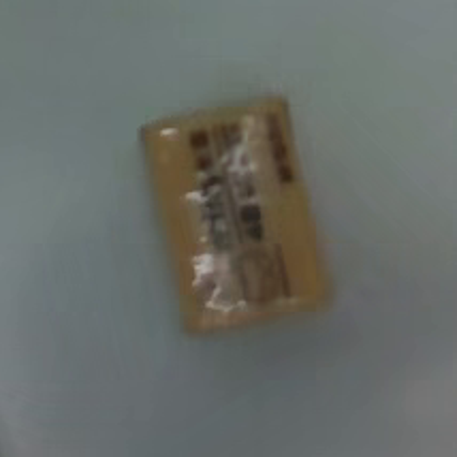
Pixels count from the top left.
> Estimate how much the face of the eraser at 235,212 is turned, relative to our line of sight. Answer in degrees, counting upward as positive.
-1
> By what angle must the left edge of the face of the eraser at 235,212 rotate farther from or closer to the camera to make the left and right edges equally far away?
turn it 2 degrees farther from the camera
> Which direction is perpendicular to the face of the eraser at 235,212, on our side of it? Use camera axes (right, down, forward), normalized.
[0.03, 0.03, -1.00]
